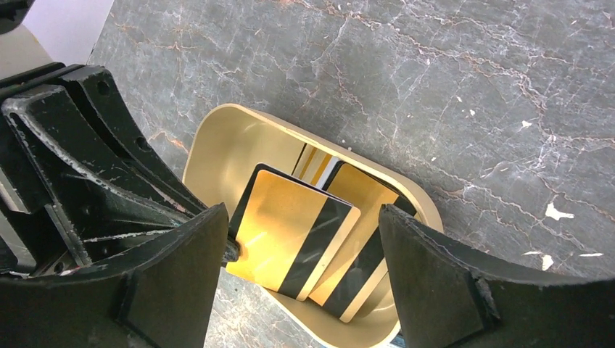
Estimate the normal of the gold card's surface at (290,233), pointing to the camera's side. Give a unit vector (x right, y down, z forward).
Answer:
[-0.15, 0.49, -0.86]
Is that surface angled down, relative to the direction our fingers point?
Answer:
No
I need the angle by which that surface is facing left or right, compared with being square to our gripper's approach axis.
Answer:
Left by 9°
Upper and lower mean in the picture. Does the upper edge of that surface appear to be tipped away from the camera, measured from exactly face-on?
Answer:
No
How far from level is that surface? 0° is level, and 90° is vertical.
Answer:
38°
